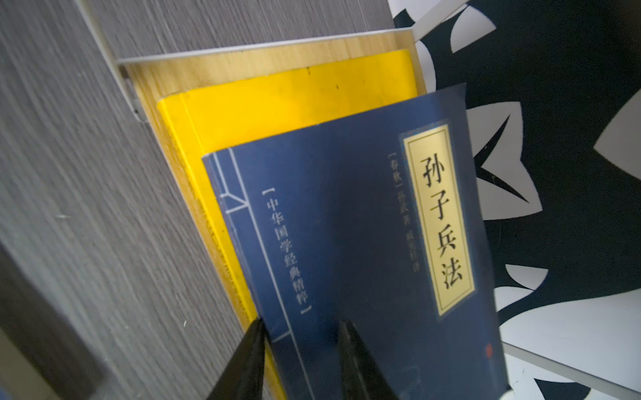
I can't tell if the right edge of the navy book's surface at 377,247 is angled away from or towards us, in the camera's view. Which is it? Away.
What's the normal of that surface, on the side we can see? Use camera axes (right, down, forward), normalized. x=0.44, y=0.01, z=-0.90
